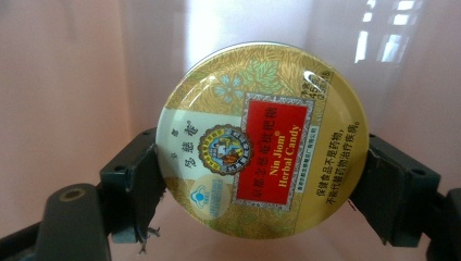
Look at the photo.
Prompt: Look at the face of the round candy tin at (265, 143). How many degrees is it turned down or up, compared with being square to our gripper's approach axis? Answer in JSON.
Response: {"direction": "none", "degrees": 0}

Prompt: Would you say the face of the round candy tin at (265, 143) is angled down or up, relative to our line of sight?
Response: Down.

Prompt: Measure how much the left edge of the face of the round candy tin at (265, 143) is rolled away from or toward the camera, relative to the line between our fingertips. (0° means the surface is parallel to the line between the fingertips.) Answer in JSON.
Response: {"direction": "away", "degrees": 3}

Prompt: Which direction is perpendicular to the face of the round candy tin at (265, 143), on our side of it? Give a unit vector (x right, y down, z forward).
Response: x=-0.05, y=0.29, z=-0.95

